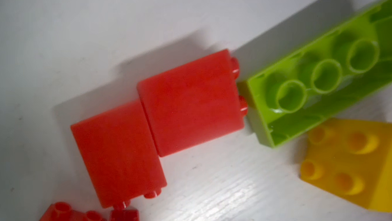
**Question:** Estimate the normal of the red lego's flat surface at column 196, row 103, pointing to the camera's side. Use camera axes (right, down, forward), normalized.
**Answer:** x=0.32, y=0.04, z=-0.95

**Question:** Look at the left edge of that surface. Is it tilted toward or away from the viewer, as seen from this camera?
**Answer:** toward

